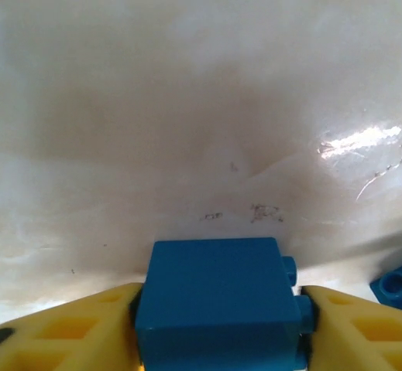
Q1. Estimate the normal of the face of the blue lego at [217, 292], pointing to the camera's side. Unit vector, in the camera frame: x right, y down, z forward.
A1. [-0.05, -0.86, -0.50]

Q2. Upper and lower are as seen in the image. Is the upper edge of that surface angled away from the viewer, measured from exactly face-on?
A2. Yep

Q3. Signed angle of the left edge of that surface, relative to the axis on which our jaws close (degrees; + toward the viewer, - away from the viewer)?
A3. -1

